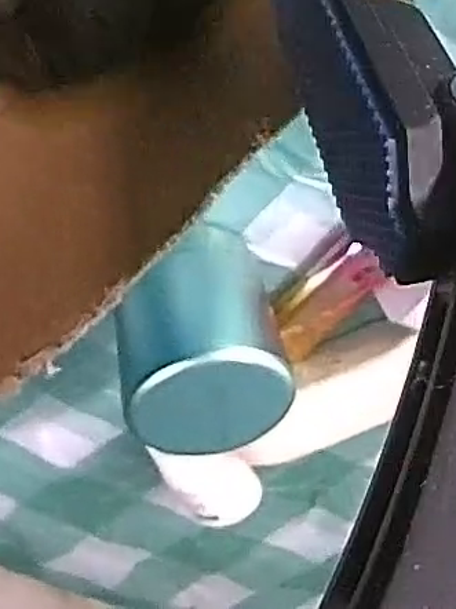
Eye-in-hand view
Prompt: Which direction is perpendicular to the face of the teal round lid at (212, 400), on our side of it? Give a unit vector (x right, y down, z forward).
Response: (0.19, 0.63, -0.75)

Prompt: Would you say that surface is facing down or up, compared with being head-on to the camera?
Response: down

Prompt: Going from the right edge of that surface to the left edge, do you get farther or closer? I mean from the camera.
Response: closer

